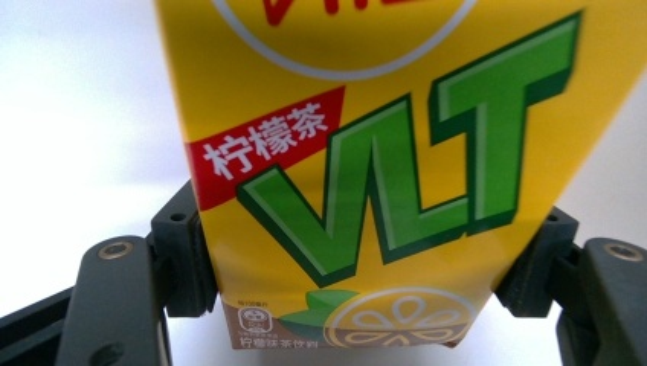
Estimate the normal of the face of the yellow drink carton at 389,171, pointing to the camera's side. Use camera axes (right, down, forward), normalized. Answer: [0.01, 0.56, -0.83]
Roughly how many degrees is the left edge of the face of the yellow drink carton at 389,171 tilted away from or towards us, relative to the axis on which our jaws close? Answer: 0°
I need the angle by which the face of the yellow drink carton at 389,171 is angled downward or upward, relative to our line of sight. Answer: down by 33°
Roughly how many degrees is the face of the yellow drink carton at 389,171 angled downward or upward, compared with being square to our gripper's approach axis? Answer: down by 17°
